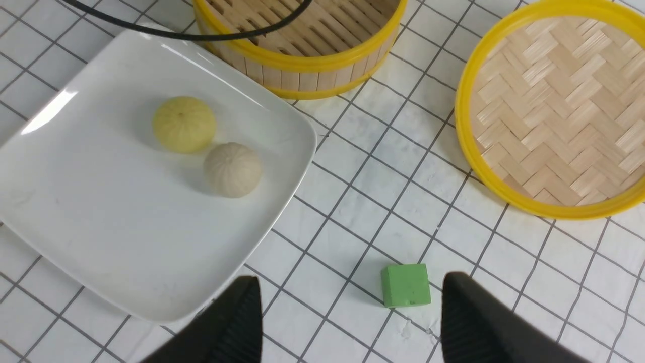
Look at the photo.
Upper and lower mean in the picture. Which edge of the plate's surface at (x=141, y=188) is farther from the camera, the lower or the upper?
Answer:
upper
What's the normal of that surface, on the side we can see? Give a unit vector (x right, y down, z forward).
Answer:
[0.07, -0.33, -0.94]
